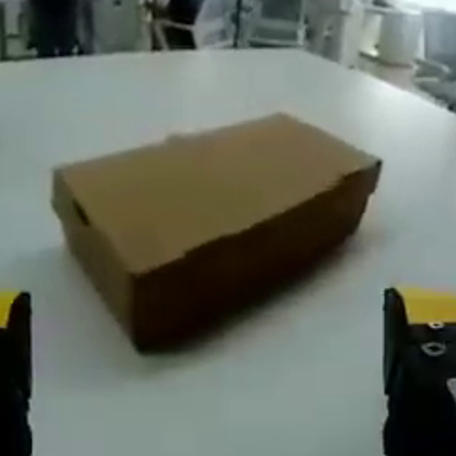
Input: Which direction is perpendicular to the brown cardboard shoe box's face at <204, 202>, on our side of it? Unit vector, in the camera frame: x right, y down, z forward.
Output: x=0.09, y=-0.78, z=-0.62
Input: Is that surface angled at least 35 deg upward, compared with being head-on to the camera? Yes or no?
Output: Yes
